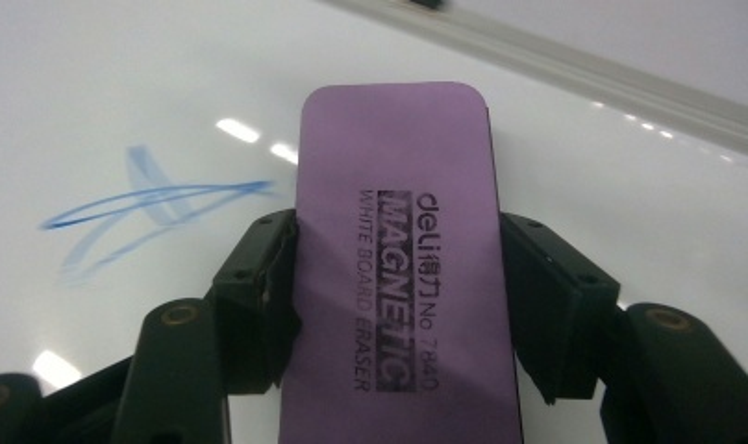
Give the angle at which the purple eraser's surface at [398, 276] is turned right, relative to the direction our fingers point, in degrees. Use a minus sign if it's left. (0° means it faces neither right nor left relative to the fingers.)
-5
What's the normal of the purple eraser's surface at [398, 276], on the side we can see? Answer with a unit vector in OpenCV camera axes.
[-0.02, -0.24, -0.97]
